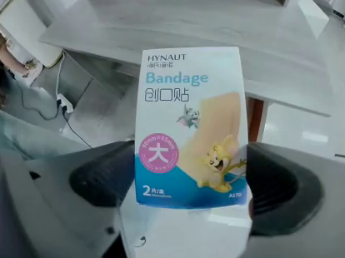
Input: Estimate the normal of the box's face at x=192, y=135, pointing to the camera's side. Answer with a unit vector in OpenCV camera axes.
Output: [-0.09, 0.06, -0.99]
